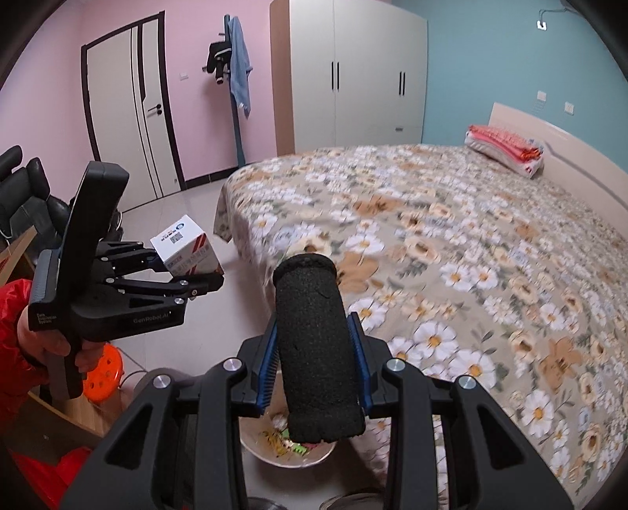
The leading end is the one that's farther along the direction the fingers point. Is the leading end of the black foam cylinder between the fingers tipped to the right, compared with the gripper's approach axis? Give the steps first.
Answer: Ends: upper x=302, y=254; lower x=327, y=442
Axis, lower to upper (right, down, forward): [-0.12, -0.73, 0.67]
Fingers: [0.01, -0.23, 0.97]
Result: Nope.
